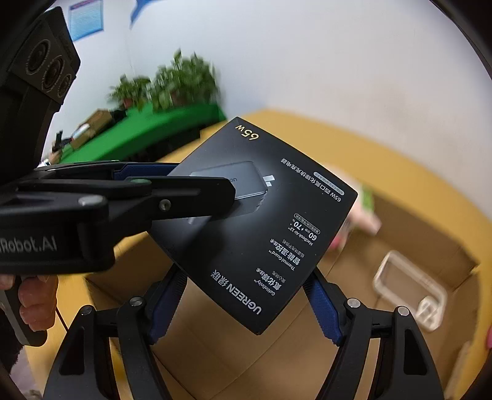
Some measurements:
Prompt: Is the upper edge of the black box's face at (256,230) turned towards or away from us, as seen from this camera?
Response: Away

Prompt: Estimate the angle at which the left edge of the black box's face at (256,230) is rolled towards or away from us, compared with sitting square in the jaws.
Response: Away by 3°

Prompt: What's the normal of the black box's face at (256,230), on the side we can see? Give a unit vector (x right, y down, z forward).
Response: x=-0.04, y=-0.41, z=-0.91

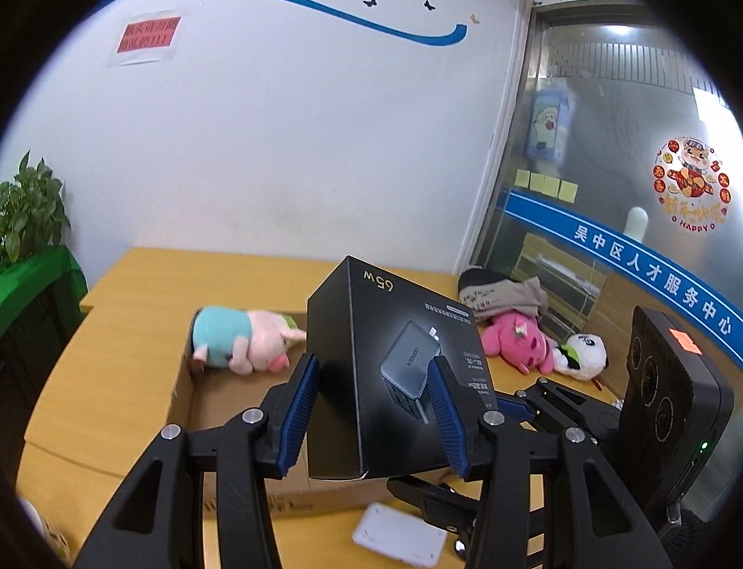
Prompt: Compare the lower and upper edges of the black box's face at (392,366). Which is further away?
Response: Upper

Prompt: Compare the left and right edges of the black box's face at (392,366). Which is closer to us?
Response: Left

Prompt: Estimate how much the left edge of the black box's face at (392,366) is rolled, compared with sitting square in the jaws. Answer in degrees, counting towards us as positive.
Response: 35

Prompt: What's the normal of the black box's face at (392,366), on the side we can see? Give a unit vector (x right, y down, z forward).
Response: x=0.58, y=-0.45, z=-0.68

